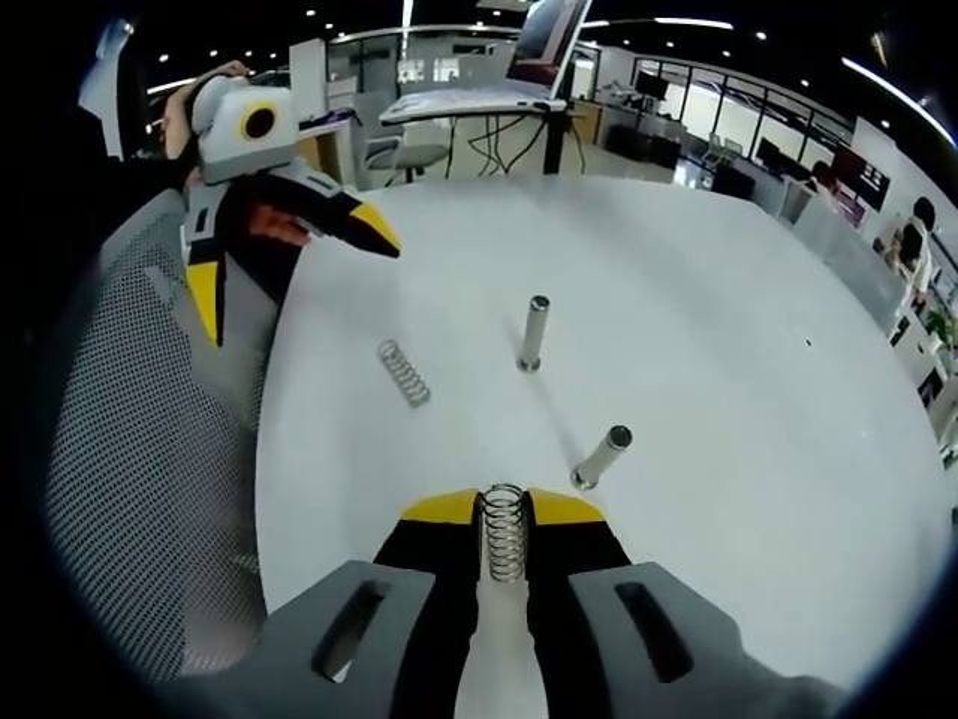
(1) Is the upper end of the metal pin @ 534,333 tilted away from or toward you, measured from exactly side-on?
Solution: Toward.
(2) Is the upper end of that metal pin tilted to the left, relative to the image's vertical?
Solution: No.
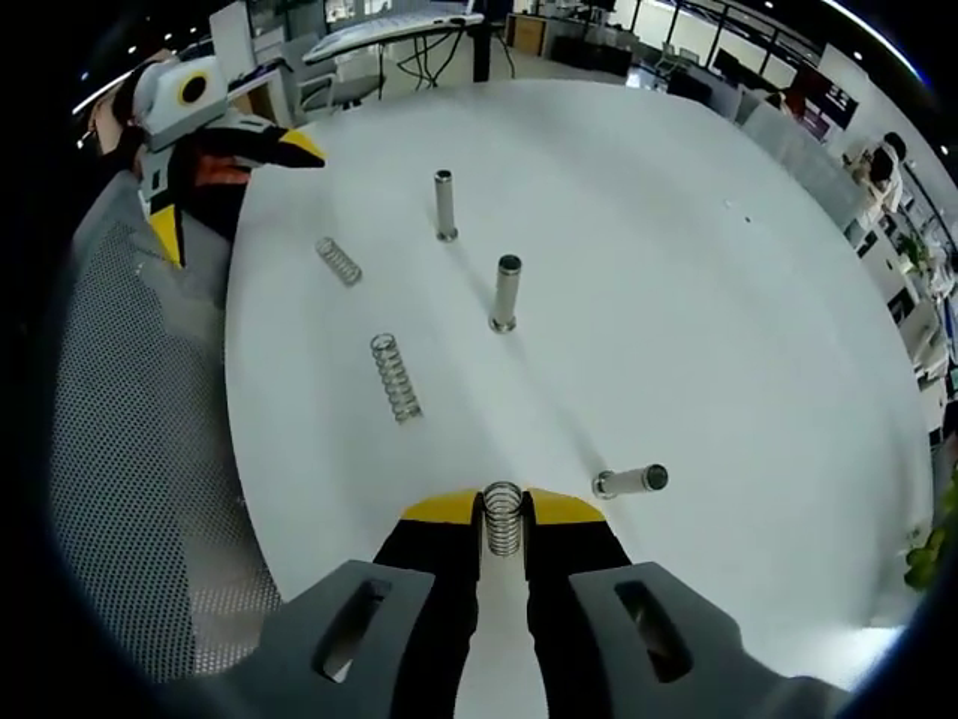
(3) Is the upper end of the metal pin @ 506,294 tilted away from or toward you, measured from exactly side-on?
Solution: Toward.
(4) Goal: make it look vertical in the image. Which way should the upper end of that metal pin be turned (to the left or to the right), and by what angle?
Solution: Turn it left by 7 degrees.
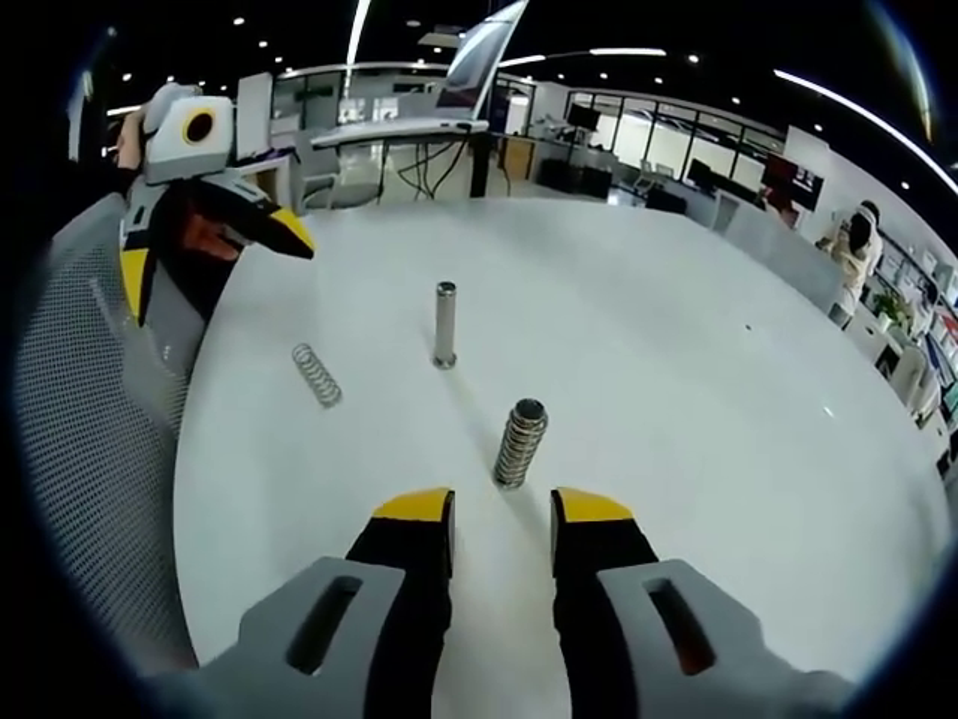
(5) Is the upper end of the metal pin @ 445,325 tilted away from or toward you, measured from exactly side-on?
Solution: Toward.
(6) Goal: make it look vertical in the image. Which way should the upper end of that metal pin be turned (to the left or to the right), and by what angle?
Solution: Turn it left by 2 degrees.
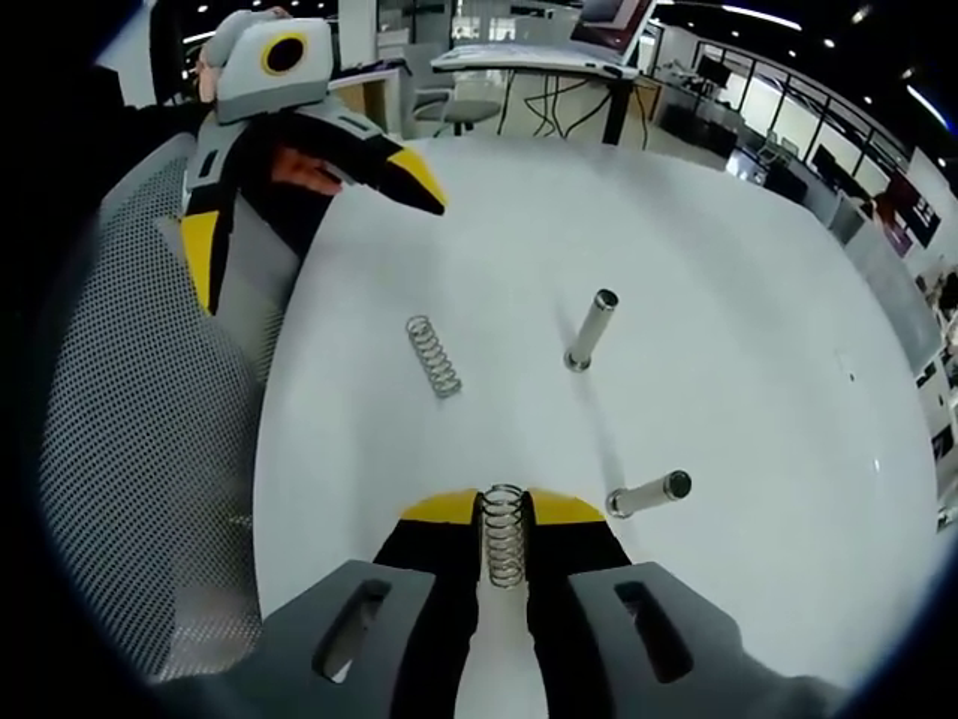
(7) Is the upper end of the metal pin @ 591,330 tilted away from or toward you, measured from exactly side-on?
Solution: Toward.
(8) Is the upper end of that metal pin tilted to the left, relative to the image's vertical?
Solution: No.
